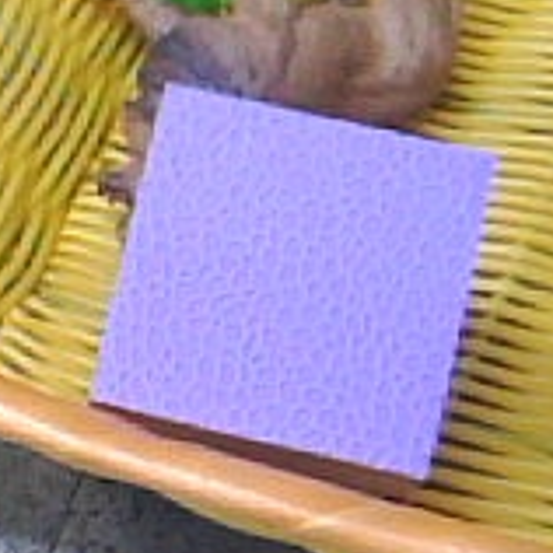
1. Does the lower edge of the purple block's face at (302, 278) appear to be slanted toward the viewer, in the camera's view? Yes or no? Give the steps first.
Normal (right, down, forward): x=0.13, y=-0.21, z=-0.97
Result: Yes
